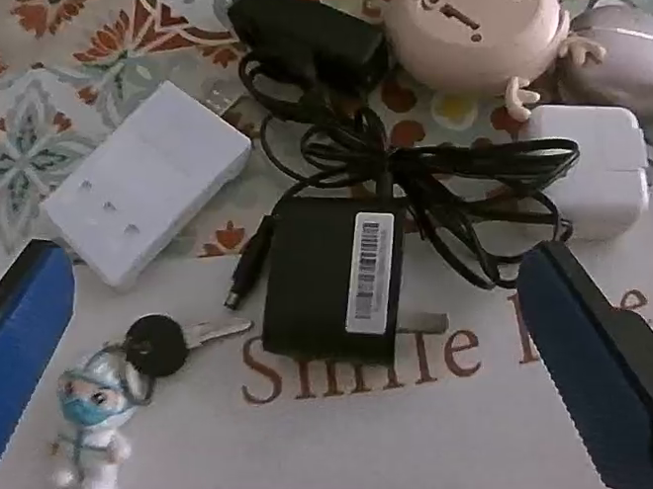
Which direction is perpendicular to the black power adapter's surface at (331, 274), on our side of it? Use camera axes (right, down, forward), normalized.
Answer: [-0.14, -0.21, -0.97]
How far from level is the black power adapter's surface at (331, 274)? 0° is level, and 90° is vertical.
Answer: 9°
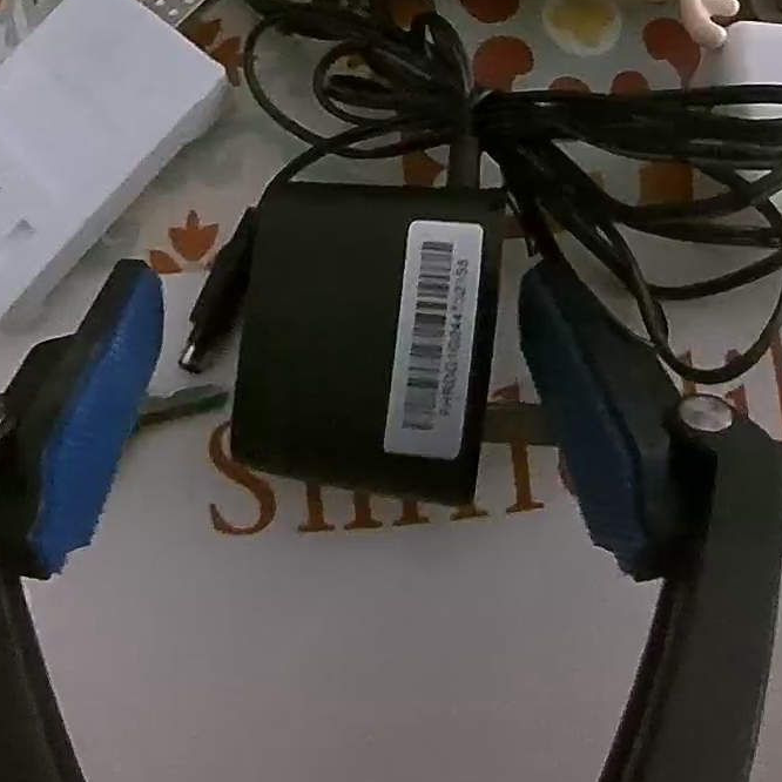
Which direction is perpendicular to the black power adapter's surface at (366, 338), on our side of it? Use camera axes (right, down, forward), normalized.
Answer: [-0.15, 0.08, -0.99]
